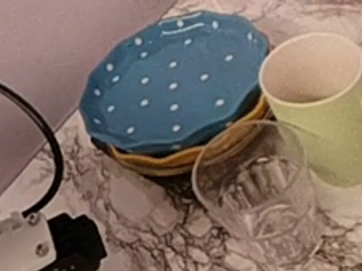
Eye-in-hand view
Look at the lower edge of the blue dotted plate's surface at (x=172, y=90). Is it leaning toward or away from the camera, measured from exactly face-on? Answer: toward
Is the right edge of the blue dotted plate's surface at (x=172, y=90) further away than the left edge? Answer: nope
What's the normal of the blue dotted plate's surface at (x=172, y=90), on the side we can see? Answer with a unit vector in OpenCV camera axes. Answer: (-0.39, -0.68, -0.63)
